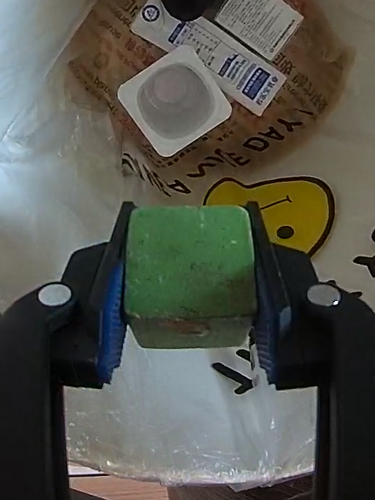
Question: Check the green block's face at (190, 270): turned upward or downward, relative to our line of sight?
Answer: Upward

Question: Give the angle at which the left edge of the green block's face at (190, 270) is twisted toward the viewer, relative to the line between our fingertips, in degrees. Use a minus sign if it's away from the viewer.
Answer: -1

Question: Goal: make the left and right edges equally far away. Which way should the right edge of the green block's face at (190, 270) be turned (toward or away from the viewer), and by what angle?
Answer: Turn it 1° away from the viewer

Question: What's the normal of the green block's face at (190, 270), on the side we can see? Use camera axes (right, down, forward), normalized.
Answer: x=-0.02, y=-0.43, z=-0.90

